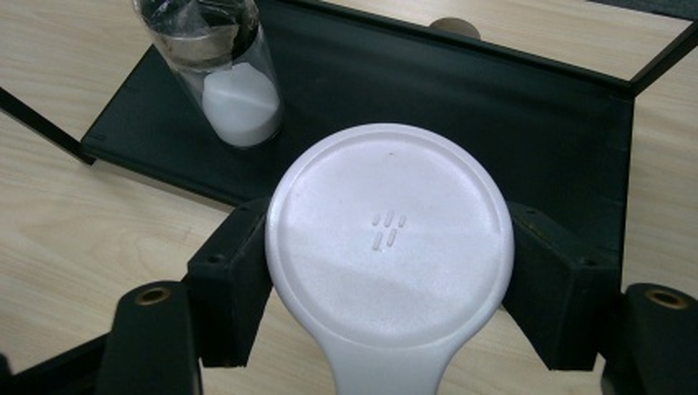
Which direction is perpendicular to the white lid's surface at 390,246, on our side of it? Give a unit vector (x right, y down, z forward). x=-0.04, y=-0.36, z=-0.93
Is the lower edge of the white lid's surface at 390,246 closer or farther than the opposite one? Closer.
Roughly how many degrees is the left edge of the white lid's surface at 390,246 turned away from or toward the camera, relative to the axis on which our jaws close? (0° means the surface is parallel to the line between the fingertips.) 3° away.
